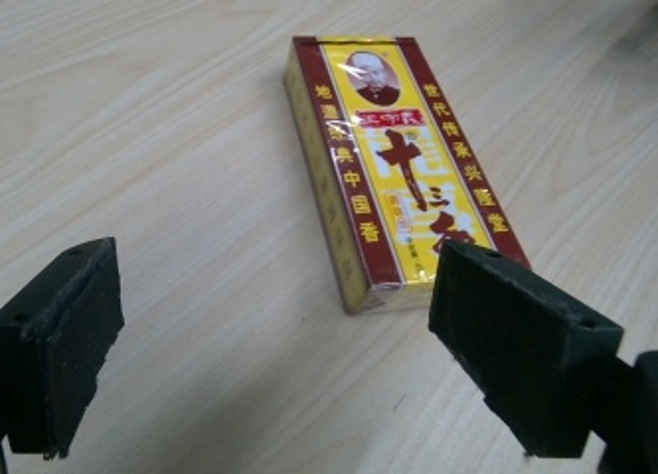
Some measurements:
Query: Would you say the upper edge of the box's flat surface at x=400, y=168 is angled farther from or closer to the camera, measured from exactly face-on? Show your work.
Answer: Normal (right, down, forward): [0.27, -0.47, -0.84]
Result: farther from the camera
